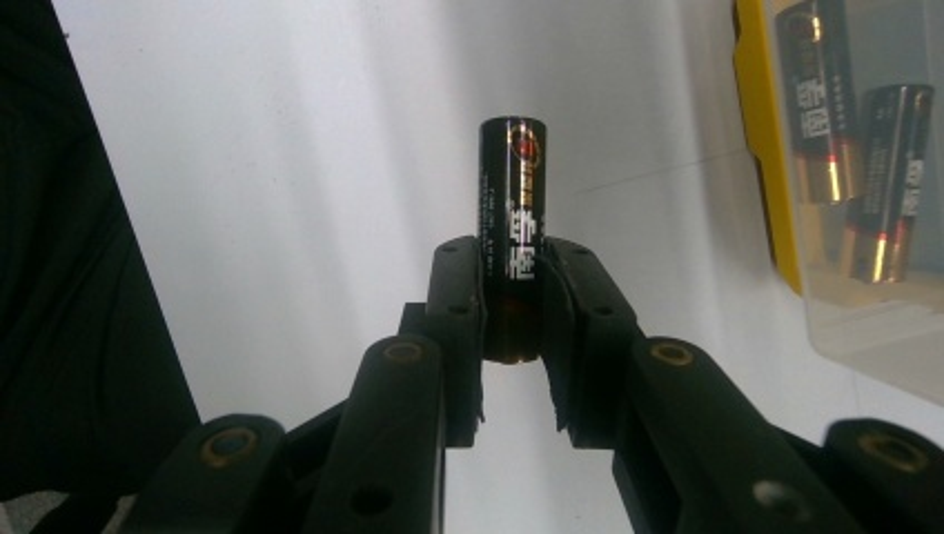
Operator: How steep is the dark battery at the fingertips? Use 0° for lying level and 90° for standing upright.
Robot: 10 degrees.
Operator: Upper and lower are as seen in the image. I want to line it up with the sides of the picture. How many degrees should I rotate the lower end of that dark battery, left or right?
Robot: Turn it right by 1 degree.
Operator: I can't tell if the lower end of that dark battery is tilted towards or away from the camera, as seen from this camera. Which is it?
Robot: Away.
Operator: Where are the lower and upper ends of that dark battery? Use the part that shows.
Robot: <512, 361> and <516, 116>
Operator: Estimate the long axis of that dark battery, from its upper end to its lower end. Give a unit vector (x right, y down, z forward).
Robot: (0.01, 0.95, 0.30)
